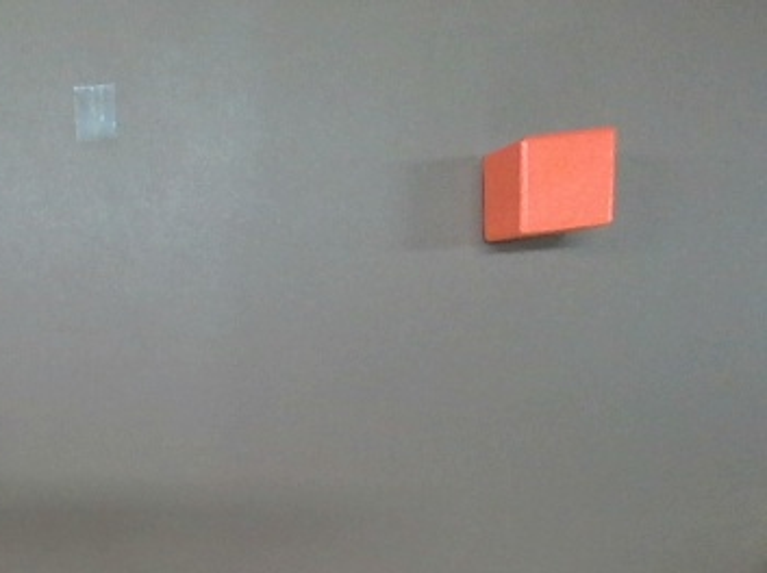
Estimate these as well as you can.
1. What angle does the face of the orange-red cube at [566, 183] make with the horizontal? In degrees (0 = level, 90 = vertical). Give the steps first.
Normal (right, down, forward): [0.27, -0.01, -0.96]
Up: [0.30, -0.02, -0.95]
Result: 2°
